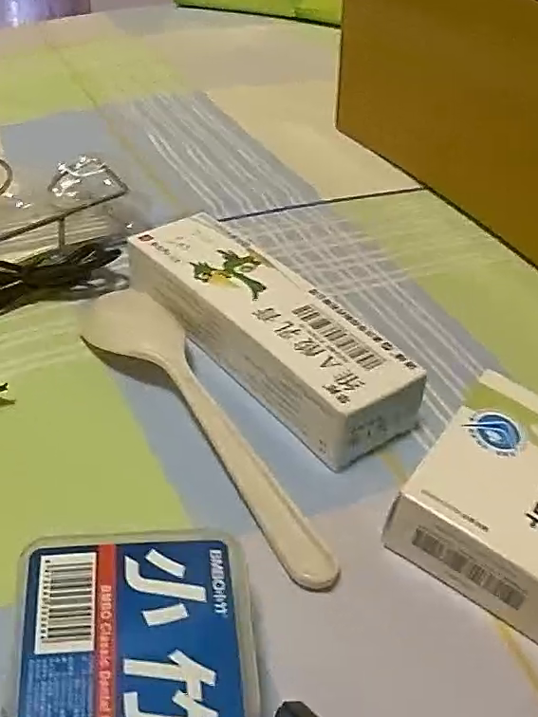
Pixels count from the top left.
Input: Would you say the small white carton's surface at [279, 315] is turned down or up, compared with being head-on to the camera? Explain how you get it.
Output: Normal (right, down, forward): [0.07, -0.77, -0.64]
Result: up
